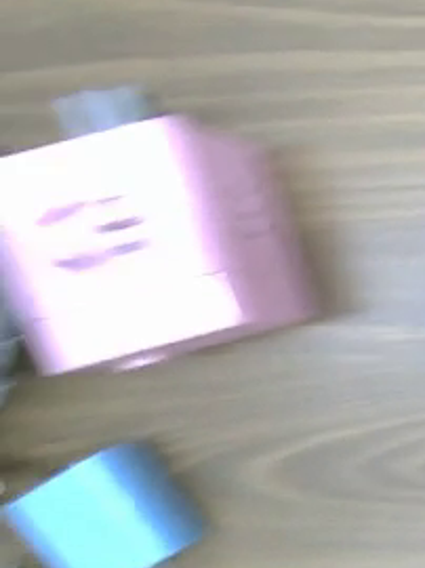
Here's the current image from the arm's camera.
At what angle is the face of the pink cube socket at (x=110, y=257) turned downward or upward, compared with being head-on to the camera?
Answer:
0°
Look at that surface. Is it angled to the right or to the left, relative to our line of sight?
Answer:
To the left
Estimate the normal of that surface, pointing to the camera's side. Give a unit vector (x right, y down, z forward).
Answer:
x=-0.39, y=0.01, z=-0.92
